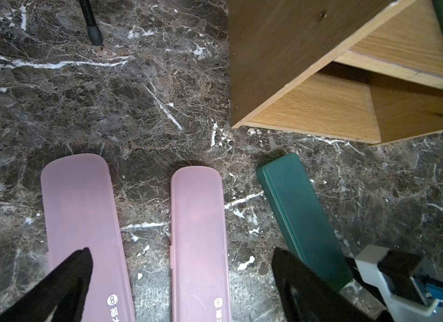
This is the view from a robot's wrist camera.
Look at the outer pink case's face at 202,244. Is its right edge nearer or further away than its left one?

further away

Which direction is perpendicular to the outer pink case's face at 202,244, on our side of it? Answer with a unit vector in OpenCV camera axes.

x=0.36, y=-0.21, z=-0.91

